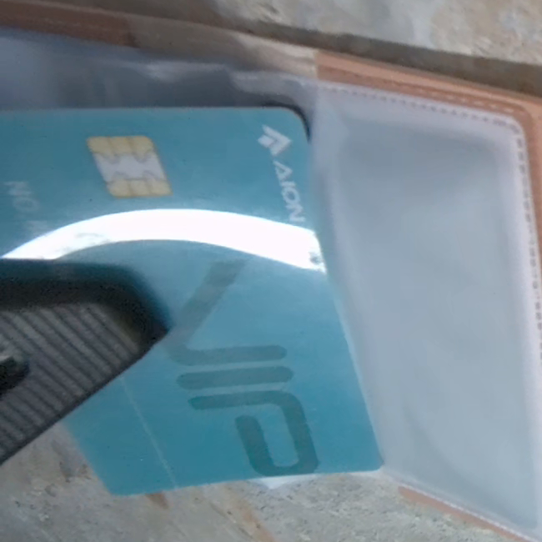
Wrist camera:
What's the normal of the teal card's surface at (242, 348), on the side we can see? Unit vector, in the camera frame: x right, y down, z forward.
x=-0.59, y=0.51, z=-0.62

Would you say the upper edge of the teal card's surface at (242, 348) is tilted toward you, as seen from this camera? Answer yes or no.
yes

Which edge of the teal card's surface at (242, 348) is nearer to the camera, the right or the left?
right

